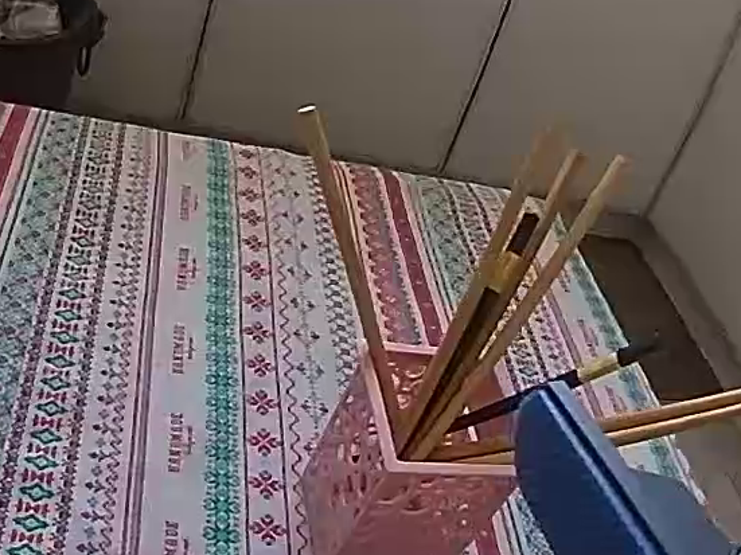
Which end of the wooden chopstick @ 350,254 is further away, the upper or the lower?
the lower end
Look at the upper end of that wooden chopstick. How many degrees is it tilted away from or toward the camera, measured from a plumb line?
10° away from the camera
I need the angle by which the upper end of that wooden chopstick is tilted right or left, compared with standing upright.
37° left
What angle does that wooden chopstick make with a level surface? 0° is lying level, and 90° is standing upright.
53°
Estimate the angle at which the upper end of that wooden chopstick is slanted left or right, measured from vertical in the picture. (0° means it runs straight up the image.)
16° left
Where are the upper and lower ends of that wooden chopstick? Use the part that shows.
307,105 and 391,403
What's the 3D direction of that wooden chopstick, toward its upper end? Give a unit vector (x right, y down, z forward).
[-0.25, -0.90, -0.36]
